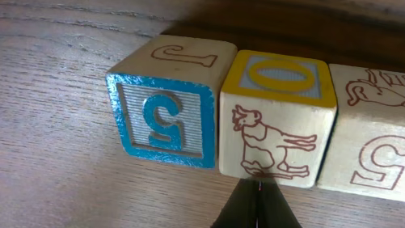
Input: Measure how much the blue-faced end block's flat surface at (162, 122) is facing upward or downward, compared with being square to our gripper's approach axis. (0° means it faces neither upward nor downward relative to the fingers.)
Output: down by 5°
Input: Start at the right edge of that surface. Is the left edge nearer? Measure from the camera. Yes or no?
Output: no
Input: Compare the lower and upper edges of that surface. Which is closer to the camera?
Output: upper
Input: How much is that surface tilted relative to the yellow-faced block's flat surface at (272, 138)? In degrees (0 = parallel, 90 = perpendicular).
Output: 1°
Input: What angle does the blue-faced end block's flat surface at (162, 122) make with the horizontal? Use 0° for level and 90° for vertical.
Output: 1°
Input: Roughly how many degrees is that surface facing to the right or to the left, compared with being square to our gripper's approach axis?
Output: left by 8°
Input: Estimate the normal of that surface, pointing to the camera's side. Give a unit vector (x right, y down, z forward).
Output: (-0.31, 0.57, -0.76)
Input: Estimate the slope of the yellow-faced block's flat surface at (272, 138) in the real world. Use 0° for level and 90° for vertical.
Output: 1°
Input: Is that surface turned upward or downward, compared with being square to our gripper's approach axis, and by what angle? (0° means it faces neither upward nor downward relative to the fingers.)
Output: down by 5°
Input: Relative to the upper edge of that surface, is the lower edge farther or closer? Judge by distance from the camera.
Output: farther
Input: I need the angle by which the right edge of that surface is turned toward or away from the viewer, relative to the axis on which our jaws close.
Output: toward by 8°
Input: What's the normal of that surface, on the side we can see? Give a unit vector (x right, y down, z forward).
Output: (-0.30, 0.56, -0.77)
